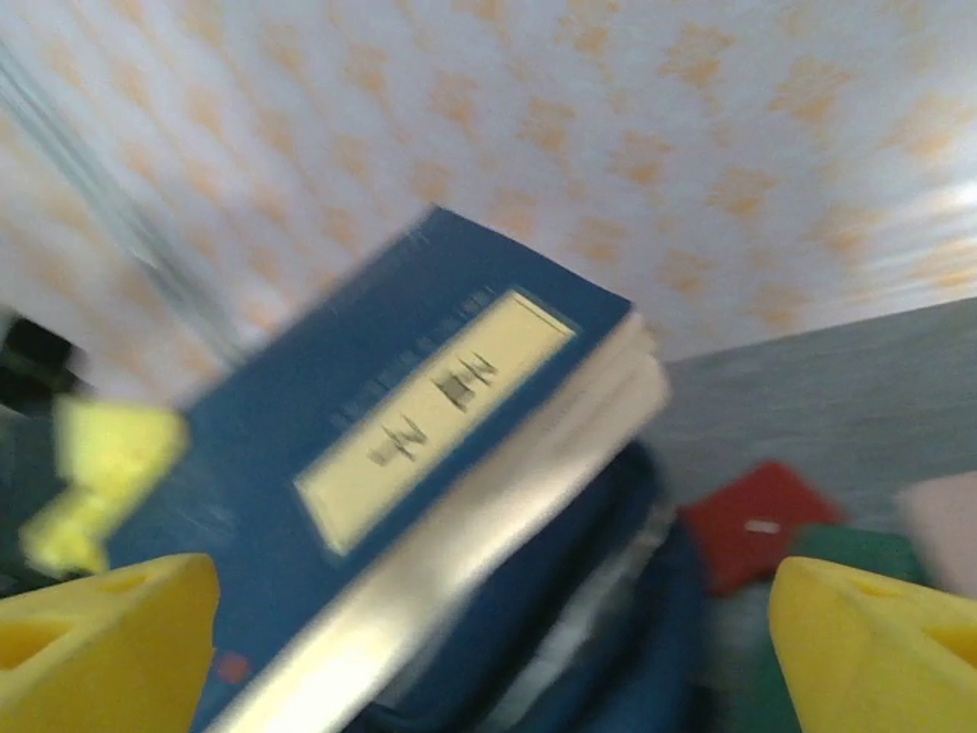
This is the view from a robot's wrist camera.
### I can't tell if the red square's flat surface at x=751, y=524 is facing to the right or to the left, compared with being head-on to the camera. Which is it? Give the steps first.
Normal (right, down, forward): [-0.48, -0.75, -0.46]
Result: left

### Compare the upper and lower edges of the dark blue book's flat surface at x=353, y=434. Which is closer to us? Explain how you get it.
Normal (right, down, forward): [-0.42, -0.55, -0.73]
Result: lower

